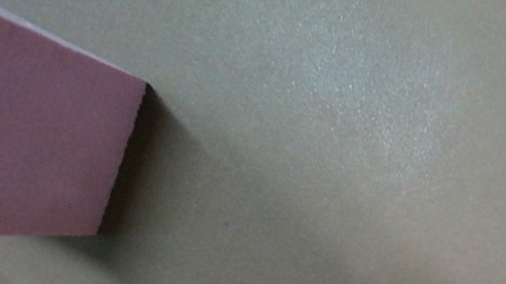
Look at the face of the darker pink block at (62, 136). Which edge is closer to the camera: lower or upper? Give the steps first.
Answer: Normal (right, down, forward): [0.82, 0.38, -0.43]
Result: Upper
